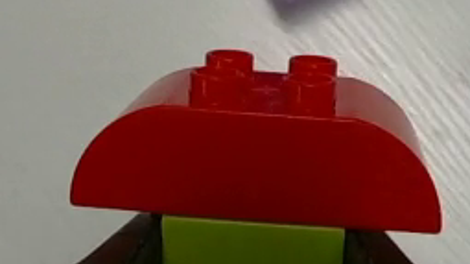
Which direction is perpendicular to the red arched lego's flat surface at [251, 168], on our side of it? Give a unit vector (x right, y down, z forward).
x=-0.09, y=0.24, z=-0.97

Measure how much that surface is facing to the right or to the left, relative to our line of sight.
4 degrees to the left

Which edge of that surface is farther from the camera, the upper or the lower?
the lower edge

